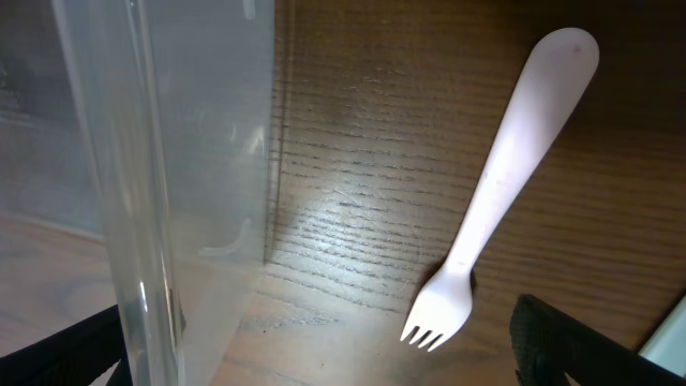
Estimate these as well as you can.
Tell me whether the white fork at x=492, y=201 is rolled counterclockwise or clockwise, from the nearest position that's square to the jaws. Clockwise.
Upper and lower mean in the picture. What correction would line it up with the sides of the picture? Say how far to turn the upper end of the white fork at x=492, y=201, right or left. Turn it 26 deg left.
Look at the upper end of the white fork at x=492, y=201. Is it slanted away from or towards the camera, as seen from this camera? Towards the camera.
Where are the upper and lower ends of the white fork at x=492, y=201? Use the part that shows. x=575, y=28 and x=418, y=351
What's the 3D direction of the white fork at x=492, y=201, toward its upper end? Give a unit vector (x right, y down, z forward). [0.25, -0.88, -0.42]
